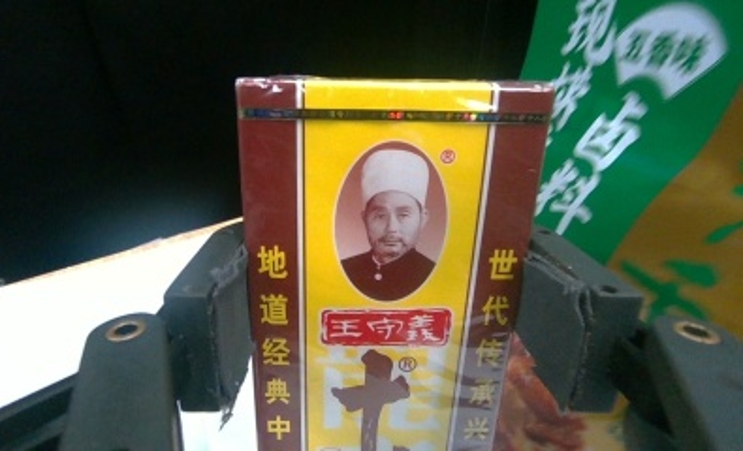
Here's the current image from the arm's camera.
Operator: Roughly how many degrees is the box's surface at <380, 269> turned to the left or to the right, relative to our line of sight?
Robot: 6° right
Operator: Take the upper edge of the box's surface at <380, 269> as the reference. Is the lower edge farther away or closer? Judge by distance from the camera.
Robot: farther away
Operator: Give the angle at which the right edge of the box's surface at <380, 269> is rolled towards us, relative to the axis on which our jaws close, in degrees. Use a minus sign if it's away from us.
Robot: 0
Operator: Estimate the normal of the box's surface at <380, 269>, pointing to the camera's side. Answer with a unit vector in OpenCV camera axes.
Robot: x=0.07, y=0.27, z=-0.96
